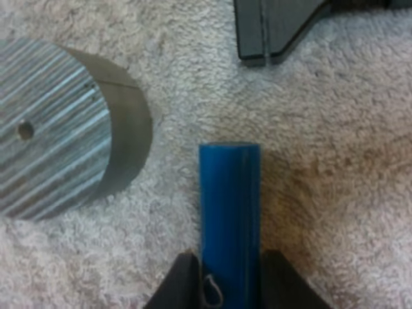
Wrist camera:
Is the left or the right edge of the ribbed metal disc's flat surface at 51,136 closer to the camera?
Right

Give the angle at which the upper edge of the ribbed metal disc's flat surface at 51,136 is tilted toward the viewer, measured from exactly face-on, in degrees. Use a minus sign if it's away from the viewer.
3

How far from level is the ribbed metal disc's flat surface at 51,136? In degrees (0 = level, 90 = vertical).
1°

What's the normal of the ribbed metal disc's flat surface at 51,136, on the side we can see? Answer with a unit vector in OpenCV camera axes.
(-0.21, 0.09, -0.97)

